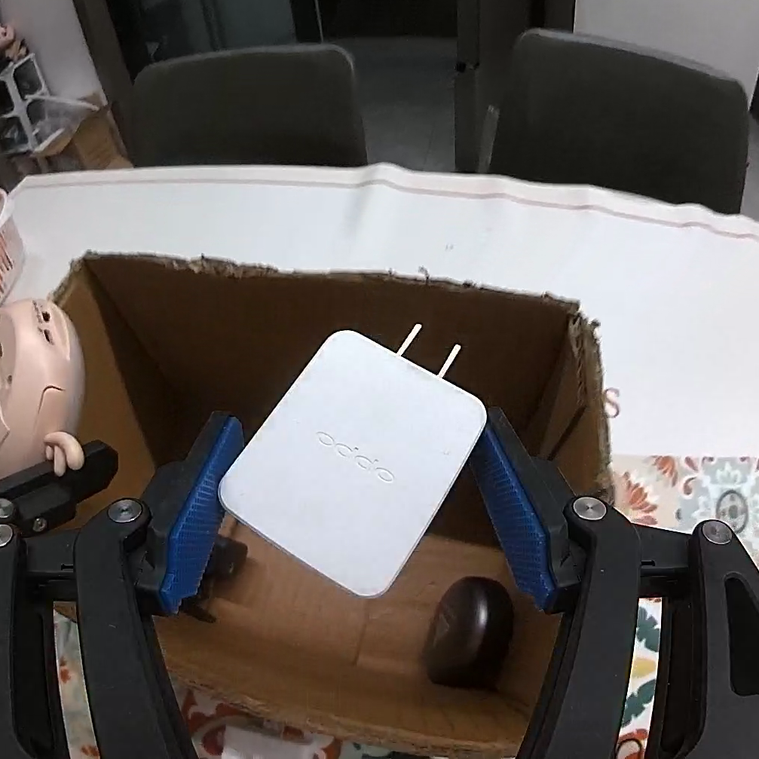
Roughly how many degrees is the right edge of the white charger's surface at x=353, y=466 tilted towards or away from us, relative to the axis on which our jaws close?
2° away

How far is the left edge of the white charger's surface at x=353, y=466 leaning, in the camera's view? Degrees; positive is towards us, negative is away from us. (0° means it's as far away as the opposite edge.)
2

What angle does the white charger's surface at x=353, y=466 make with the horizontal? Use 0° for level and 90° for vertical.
14°

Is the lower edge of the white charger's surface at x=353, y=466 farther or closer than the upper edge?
Closer

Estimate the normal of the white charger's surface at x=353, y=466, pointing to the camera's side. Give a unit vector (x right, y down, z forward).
[0.09, -0.37, -0.92]

